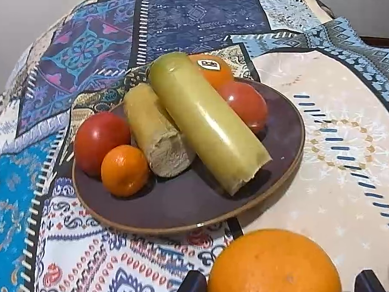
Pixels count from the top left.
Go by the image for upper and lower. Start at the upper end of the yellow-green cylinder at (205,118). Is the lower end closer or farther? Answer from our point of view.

Closer

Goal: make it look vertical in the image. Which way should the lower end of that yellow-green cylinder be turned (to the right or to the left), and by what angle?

Turn it 36 deg to the left

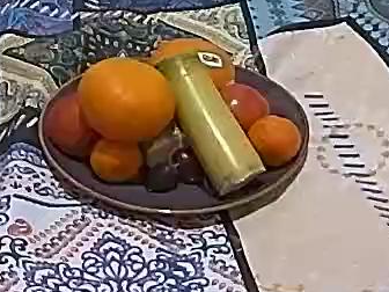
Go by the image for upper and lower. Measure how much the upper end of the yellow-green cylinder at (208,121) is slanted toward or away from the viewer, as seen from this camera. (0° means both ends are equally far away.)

21 deg away from the viewer

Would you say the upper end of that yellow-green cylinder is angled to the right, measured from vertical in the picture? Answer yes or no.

No

